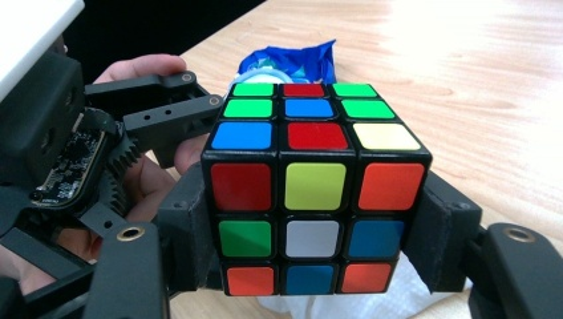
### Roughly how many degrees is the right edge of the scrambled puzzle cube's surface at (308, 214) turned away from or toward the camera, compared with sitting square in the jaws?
away from the camera by 2 degrees

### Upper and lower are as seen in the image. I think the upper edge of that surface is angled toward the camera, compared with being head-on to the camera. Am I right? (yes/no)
yes

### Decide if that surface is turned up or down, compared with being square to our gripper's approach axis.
down

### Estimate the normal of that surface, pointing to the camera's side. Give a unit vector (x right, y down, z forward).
x=0.04, y=0.48, z=-0.87

